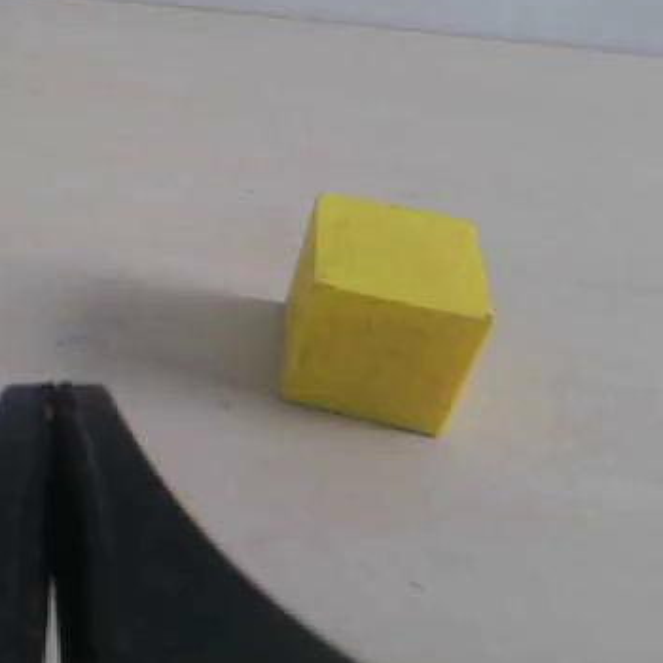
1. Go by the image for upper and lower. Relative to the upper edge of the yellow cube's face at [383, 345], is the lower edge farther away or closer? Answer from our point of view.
Farther away
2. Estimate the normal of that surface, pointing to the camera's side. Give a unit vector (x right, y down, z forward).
(-0.04, 0.65, -0.76)
